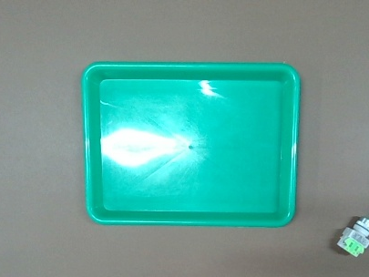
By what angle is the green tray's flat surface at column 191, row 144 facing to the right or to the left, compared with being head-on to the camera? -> to the left by 5°
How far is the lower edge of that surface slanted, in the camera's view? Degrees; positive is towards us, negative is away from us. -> 4
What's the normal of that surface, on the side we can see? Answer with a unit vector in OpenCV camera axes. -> x=-0.10, y=-0.08, z=-0.99
